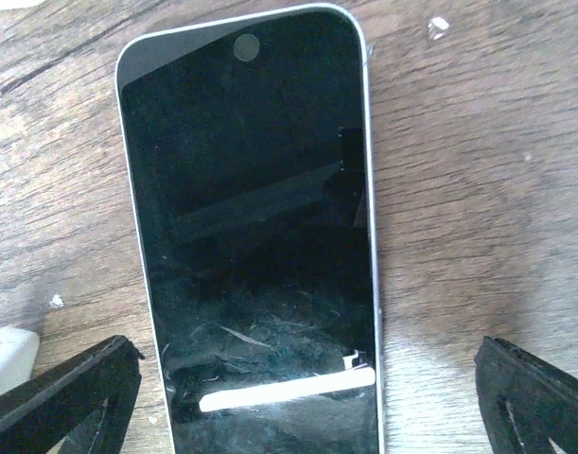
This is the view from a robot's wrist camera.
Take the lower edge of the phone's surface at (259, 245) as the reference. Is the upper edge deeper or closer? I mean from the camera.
Closer
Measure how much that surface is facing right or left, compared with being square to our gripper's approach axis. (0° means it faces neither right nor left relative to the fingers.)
Left by 12 degrees
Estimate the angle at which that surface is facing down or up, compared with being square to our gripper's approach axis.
Up by 13 degrees
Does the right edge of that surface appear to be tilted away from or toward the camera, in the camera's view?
Toward
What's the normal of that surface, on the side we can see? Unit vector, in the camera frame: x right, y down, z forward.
(-0.25, 0.21, -0.95)
